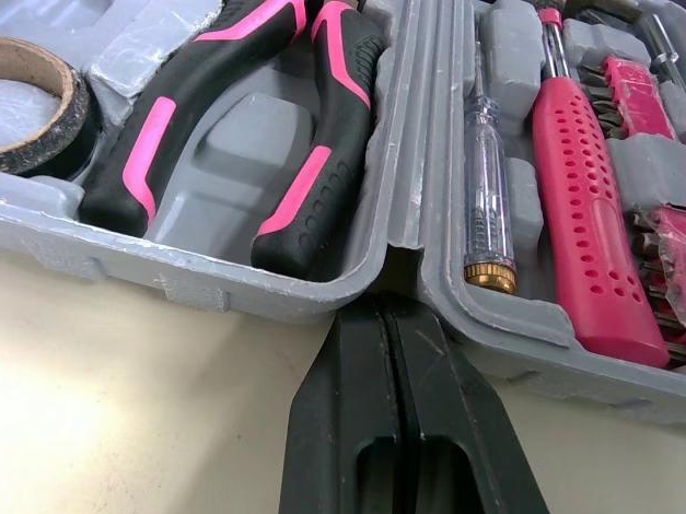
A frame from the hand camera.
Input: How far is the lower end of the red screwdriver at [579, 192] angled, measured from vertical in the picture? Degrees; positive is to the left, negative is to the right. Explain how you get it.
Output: Ends: lower [614, 369]; upper [541, 9]
Result: -11
